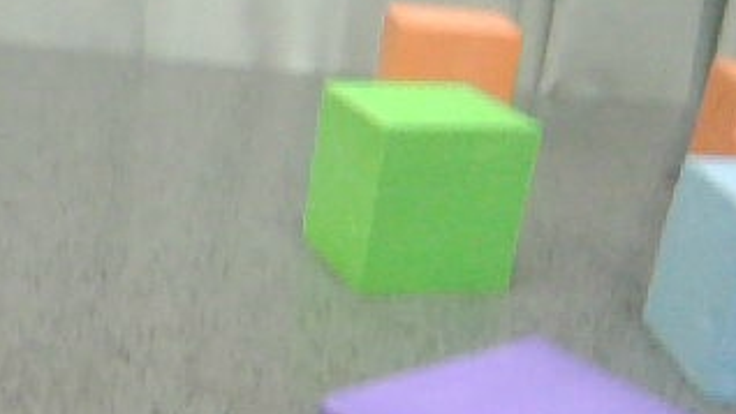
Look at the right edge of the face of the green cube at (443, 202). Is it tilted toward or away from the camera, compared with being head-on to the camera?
away
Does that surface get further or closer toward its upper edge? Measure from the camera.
closer
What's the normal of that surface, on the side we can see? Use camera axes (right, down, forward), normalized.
[0.38, 0.33, -0.87]
